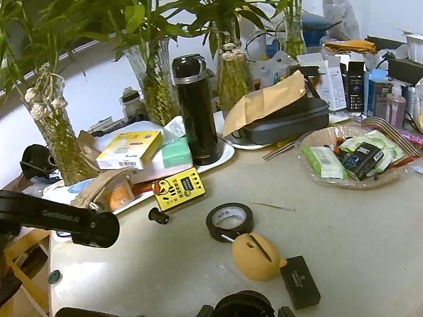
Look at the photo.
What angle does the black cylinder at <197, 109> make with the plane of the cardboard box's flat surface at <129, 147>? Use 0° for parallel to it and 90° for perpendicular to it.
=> 81 deg.
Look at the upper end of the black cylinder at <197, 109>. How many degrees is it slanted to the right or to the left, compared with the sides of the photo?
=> 10 deg left.
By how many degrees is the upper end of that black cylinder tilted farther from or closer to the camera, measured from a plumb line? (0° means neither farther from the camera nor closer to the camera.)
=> 1 deg farther.
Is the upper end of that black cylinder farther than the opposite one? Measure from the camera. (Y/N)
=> N
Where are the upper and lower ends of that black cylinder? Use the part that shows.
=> <187, 54> and <207, 164>
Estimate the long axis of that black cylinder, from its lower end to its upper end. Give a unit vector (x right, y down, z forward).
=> [-0.17, -0.88, -0.45]
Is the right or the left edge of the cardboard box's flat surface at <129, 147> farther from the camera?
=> Left.
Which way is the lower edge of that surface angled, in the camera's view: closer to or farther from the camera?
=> Closer.
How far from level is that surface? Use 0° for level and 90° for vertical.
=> 9 deg.
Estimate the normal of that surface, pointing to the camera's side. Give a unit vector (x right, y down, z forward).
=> [-0.11, -0.80, -0.59]
